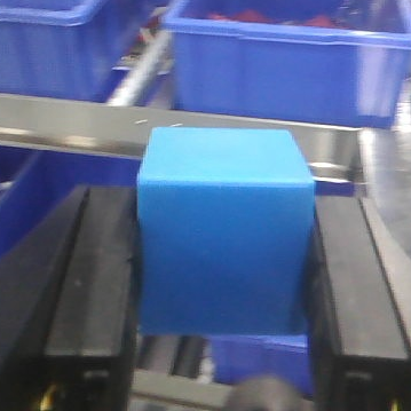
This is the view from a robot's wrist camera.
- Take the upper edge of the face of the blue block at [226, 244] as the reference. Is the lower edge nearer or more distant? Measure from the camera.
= more distant
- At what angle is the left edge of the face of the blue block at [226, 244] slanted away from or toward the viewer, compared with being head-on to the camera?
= 0°
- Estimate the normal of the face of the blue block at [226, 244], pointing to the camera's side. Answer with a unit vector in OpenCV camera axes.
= (-0.02, 0.61, -0.79)
